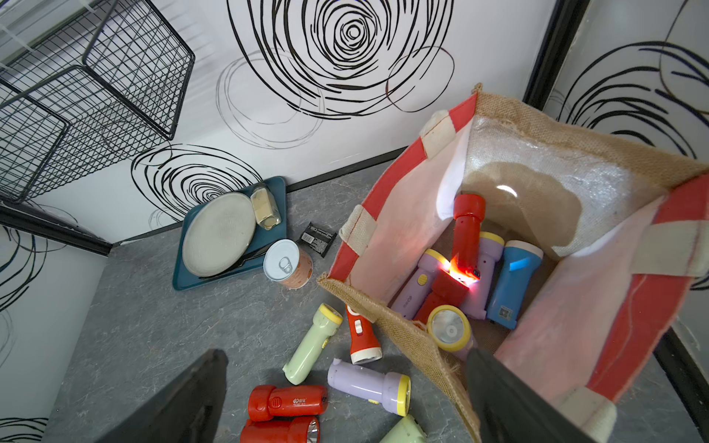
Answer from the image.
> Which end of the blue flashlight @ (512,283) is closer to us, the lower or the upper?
Lower.
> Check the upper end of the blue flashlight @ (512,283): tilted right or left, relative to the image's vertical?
Right.
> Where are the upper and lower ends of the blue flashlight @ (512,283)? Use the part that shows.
(526,242) and (498,324)
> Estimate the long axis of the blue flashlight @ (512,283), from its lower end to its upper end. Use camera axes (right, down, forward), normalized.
[0.44, -0.88, 0.16]
